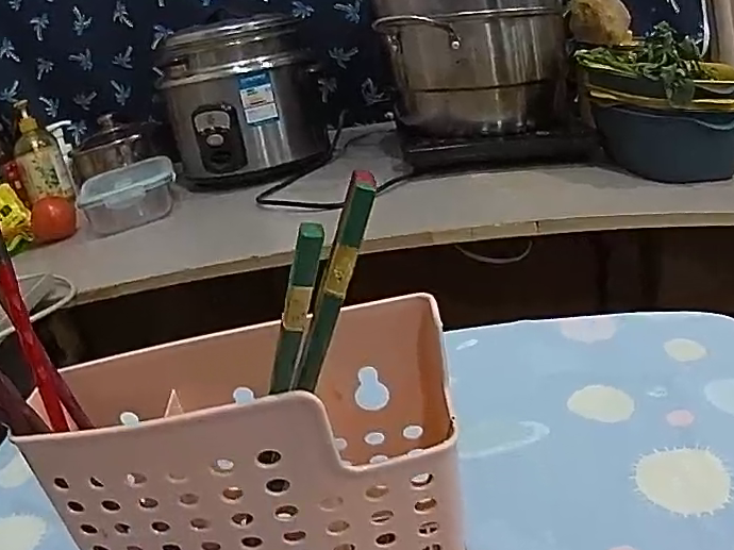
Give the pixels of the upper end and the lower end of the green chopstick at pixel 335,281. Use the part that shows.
367,172 and 302,391
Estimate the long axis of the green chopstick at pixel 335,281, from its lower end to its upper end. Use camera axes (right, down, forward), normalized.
(0.28, -0.86, -0.42)
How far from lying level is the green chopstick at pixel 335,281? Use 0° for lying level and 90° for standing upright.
63°
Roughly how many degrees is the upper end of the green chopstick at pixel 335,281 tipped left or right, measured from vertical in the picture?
right by 17°
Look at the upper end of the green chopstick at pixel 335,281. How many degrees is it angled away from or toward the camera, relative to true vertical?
toward by 7°
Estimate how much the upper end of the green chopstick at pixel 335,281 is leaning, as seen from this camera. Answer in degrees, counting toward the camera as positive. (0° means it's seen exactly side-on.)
27
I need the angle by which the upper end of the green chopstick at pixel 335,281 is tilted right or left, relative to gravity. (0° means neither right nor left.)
right by 26°
